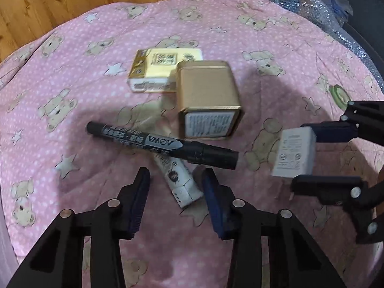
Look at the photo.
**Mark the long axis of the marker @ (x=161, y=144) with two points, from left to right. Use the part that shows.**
(x=86, y=125) and (x=237, y=161)

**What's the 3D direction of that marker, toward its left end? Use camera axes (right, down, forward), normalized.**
(-0.96, -0.21, 0.17)

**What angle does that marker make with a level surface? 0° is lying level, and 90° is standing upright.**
7°.

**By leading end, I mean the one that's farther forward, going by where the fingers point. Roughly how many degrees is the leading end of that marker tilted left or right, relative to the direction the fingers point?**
71° left.

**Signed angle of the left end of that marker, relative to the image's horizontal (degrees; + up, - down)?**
14

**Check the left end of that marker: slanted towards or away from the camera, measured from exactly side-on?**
Away.

